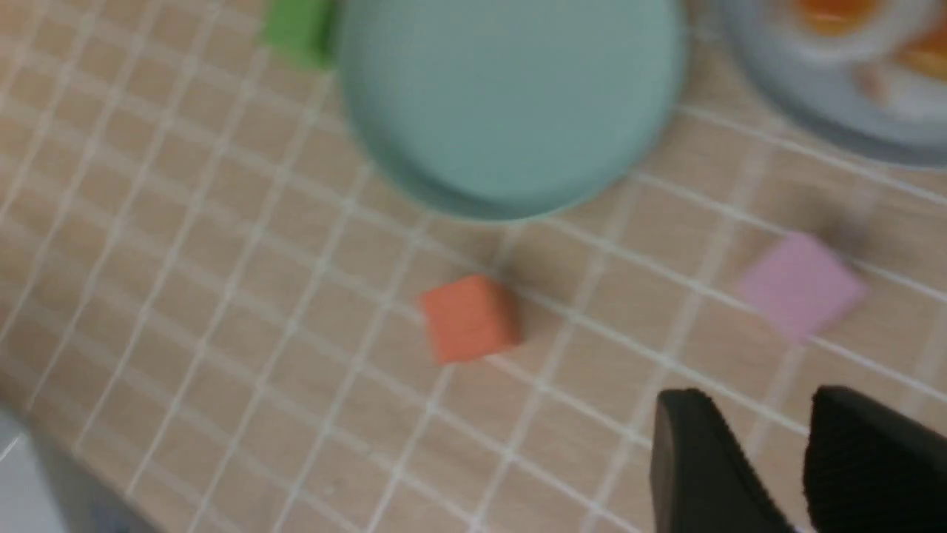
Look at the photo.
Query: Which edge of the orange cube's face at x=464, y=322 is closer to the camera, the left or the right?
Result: the right edge
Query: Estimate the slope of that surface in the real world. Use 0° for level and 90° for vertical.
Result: 2 degrees
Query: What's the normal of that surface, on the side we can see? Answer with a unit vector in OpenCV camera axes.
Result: (-0.32, -0.11, -0.94)
